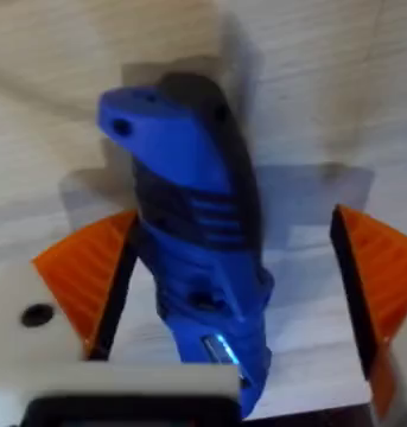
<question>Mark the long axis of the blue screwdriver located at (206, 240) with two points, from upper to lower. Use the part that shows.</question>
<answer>(165, 74) and (250, 415)</answer>
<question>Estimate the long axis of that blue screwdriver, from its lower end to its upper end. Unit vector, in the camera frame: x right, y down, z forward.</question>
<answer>(-0.20, -0.83, -0.52)</answer>
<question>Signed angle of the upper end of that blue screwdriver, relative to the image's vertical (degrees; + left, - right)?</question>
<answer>14</answer>
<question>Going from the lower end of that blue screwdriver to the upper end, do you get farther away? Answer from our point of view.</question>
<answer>no</answer>
